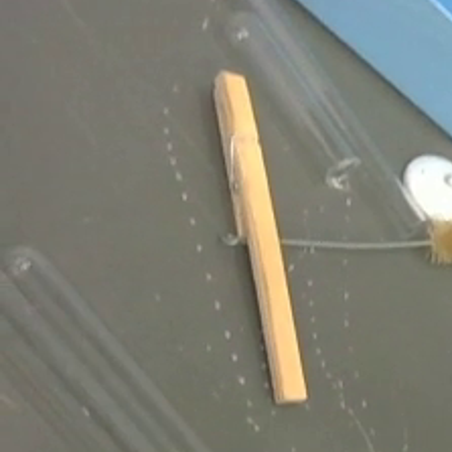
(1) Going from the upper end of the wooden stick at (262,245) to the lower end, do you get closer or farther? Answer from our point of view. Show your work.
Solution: Ends: lower (295,403); upper (225,71)
Axis, upper to lower (right, down, forward): [0.12, 0.87, -0.47]
Result: closer
